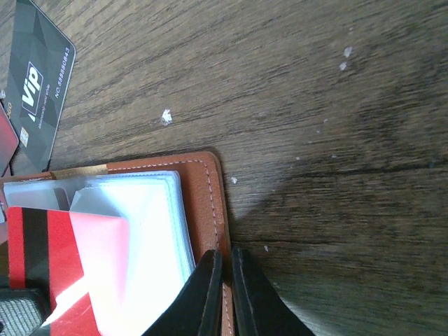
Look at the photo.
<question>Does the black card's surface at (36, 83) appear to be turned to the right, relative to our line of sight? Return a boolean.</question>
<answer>false</answer>
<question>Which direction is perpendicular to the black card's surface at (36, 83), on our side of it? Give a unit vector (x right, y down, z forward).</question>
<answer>[-0.53, 0.20, -0.83]</answer>
